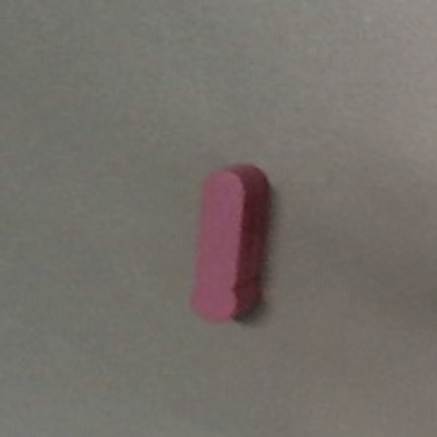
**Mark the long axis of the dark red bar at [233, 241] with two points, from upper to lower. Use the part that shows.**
[241, 163] and [225, 321]

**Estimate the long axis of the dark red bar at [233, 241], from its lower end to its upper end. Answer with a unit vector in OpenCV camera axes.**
[0.08, -0.97, -0.22]

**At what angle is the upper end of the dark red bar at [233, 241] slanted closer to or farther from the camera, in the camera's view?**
14 degrees closer to the camera

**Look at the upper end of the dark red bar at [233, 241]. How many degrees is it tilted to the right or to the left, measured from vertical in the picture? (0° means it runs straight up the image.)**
6 degrees to the right

